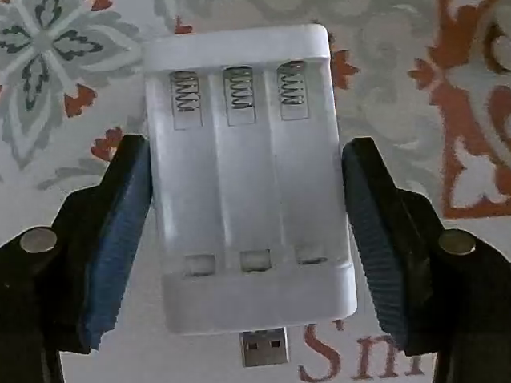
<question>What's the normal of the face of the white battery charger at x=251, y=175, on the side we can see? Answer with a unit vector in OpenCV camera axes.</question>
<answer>[0.09, 0.05, -1.00]</answer>
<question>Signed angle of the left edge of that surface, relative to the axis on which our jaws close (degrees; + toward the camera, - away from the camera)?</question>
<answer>3</answer>
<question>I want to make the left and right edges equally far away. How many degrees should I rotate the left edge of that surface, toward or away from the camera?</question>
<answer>turn it 5° away from the camera</answer>
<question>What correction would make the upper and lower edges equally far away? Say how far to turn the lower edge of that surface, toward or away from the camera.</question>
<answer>turn it 1° toward the camera</answer>
